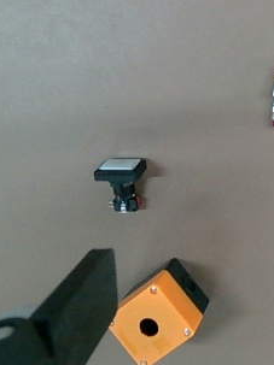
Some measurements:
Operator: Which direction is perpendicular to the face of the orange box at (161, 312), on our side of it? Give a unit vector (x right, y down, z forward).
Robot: [-0.40, 0.27, -0.87]
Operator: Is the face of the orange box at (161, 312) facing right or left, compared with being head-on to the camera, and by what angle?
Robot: 23° left.
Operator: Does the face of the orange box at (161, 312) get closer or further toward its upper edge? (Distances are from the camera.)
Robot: Closer.
